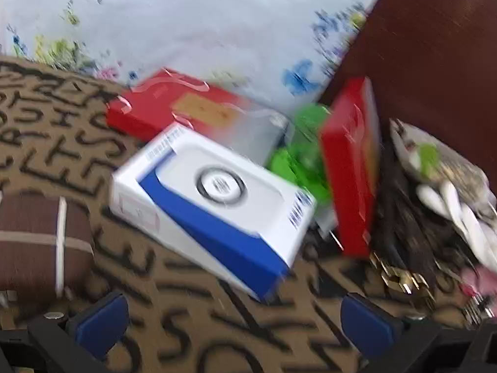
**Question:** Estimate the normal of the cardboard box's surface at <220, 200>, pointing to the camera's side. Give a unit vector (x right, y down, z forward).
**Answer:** (0.30, -0.66, -0.69)

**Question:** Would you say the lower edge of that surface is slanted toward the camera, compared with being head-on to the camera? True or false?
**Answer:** true

